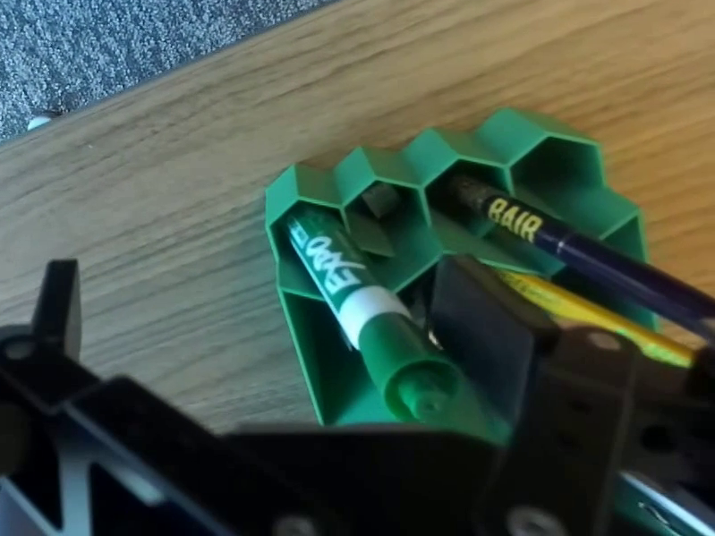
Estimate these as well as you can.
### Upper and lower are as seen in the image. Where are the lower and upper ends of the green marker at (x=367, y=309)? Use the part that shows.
(x=441, y=421) and (x=300, y=208)

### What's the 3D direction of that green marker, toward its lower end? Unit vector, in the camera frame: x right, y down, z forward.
x=0.33, y=0.49, z=-0.81

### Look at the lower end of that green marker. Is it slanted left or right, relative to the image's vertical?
Right.

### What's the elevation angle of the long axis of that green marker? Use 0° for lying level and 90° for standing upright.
74 degrees.

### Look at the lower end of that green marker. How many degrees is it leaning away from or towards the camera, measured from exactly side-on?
Towards the camera by 53 degrees.

